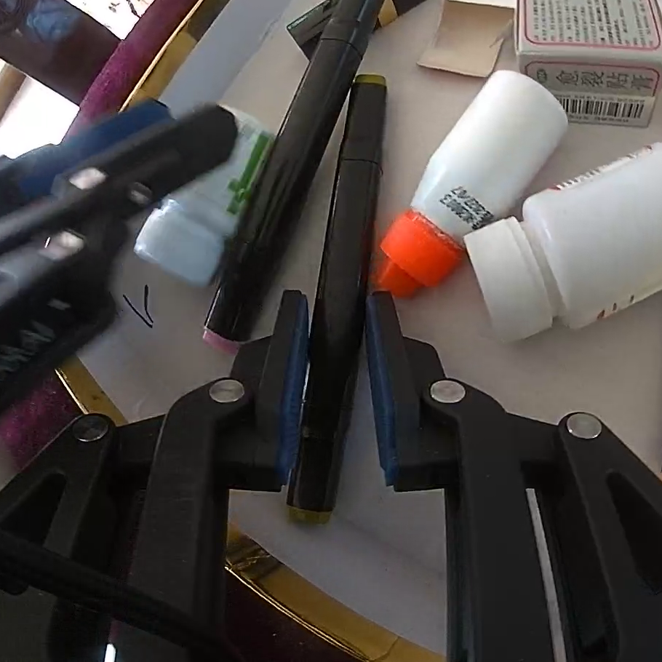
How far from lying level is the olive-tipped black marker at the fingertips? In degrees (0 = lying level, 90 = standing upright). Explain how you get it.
Ends: upper <373, 75>; lower <307, 521>
Axis, lower to upper (right, down, forward): (0.15, -0.99, 0.09)
Up: (-0.40, -0.13, -0.91)
Result: 1°

